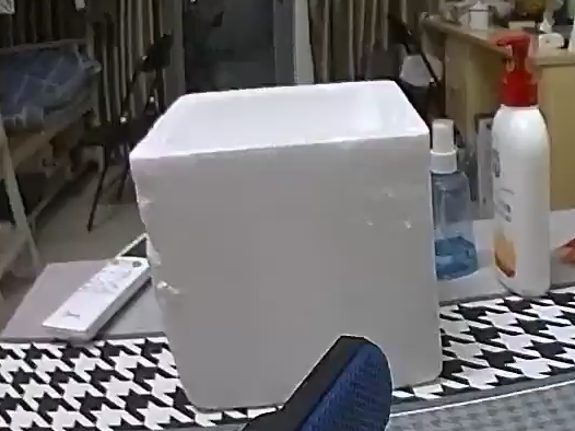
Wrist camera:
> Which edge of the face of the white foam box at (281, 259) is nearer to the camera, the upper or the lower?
upper
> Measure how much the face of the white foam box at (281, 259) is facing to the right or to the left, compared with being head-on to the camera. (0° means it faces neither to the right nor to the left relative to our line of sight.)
left by 1 deg
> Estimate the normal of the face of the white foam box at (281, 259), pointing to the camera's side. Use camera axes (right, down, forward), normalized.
[-0.02, 0.35, -0.94]
